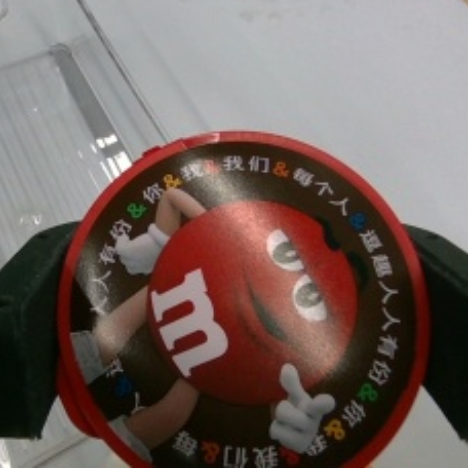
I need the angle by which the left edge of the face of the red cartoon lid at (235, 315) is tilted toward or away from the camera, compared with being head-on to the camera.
Toward by 3 degrees

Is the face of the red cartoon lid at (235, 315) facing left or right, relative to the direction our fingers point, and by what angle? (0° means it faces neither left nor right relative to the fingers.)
Left by 3 degrees

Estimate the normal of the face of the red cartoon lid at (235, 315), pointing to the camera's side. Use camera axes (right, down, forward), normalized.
(0.06, -0.12, -0.99)

